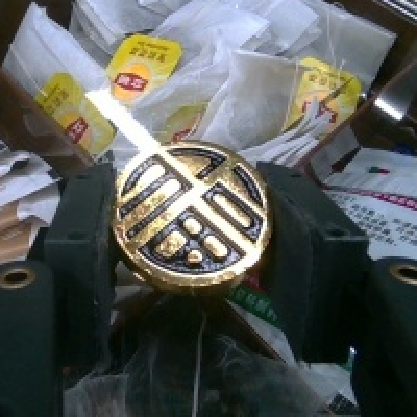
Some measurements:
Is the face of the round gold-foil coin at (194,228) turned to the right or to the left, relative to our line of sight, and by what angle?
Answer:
0°
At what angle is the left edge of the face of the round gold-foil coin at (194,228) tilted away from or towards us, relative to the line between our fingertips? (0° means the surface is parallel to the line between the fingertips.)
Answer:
5° away from us
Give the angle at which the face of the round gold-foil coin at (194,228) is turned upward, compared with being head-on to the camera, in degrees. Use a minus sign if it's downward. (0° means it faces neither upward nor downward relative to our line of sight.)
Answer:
28
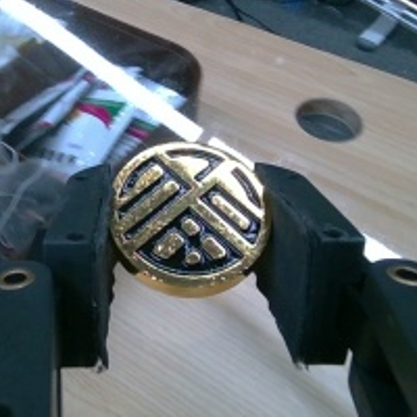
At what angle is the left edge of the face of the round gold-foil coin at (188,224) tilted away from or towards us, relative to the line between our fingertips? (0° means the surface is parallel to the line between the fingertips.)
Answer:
6° away from us
